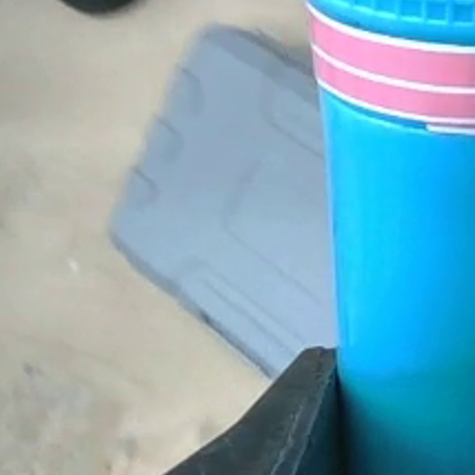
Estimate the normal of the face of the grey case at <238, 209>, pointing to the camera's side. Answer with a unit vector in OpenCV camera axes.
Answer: x=-0.66, y=-0.10, z=-0.75
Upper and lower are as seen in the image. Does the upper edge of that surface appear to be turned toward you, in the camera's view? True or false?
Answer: False
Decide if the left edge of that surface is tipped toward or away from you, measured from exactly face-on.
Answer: Away
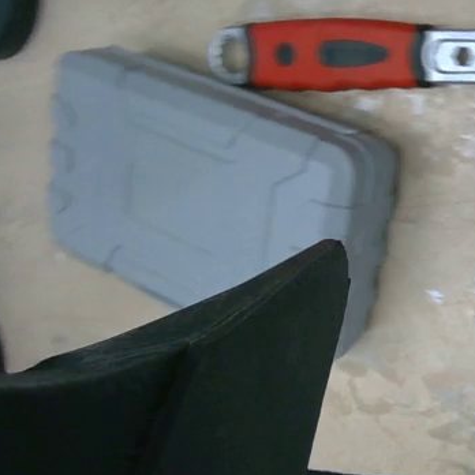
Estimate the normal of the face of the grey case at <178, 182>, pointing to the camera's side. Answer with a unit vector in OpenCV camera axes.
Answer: x=-0.71, y=0.22, z=-0.67
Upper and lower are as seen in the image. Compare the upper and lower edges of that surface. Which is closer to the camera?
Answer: Upper
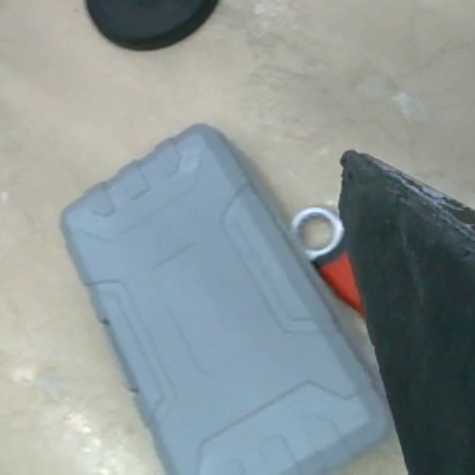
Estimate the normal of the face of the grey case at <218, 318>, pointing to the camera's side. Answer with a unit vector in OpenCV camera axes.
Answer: x=-0.24, y=-0.20, z=-0.95
